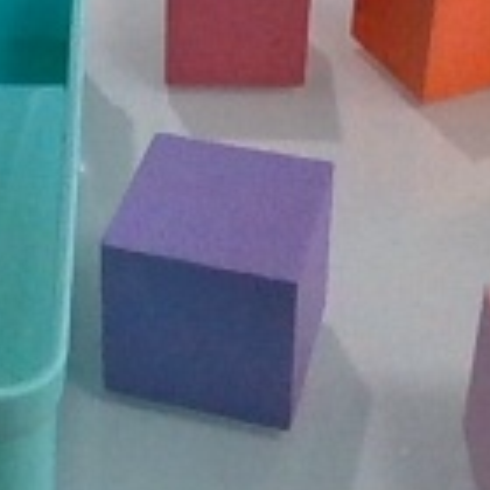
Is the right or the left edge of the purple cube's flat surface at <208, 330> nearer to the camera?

right

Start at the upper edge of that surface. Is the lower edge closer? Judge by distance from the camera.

no

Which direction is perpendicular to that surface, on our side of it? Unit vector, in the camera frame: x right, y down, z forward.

(-0.19, 0.65, -0.74)

